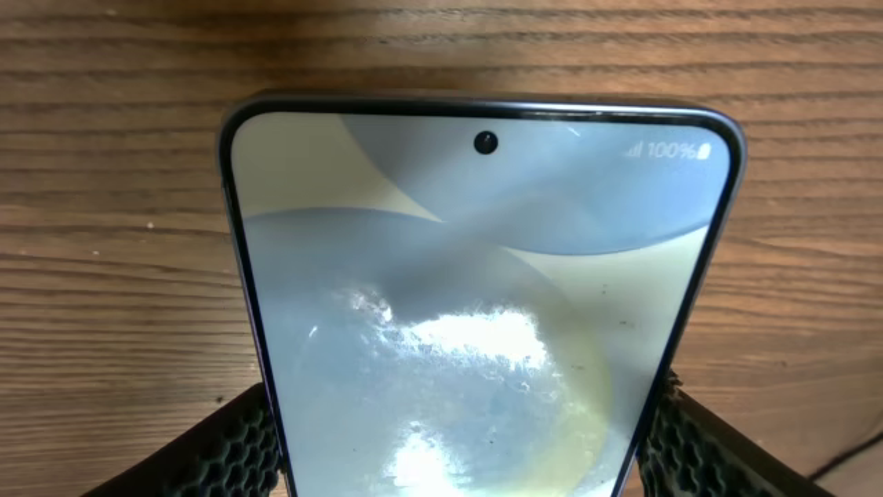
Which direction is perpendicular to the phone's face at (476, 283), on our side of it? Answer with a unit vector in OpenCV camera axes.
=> x=0.02, y=0.43, z=-0.90
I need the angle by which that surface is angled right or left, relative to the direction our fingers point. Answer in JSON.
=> {"direction": "right", "degrees": 1}
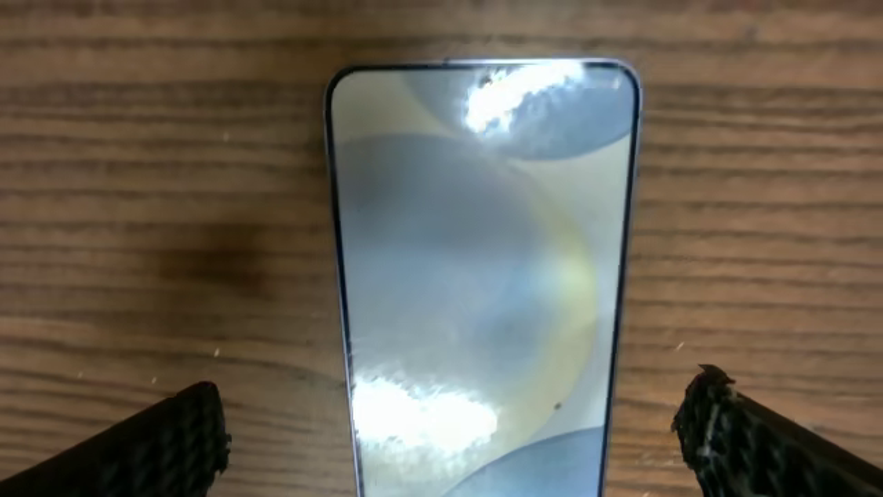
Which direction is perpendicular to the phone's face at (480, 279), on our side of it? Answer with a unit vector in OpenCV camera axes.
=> x=0.02, y=0.22, z=-0.98
